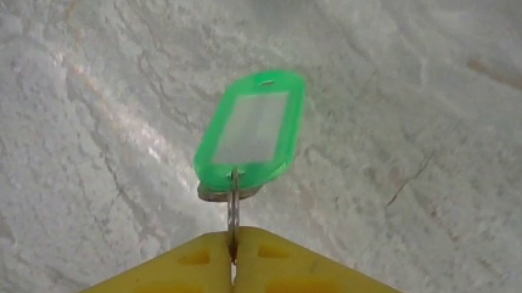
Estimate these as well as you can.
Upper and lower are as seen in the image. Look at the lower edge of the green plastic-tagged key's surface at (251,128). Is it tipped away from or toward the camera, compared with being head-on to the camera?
toward

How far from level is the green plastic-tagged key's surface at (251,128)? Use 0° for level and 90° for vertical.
67°

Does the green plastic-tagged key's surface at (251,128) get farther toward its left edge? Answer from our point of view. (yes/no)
yes

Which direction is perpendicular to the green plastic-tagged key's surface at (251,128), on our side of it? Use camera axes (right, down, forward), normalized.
x=-0.20, y=-0.81, z=-0.55

